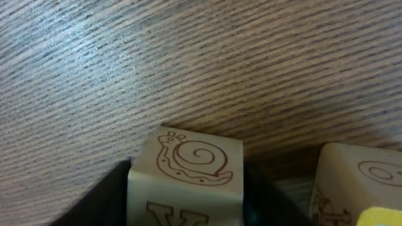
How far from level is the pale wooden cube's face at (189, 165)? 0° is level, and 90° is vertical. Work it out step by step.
Normal (right, down, forward): (0.12, -0.90, -0.41)
Up: (-0.15, 0.36, -0.92)
Result: 88°
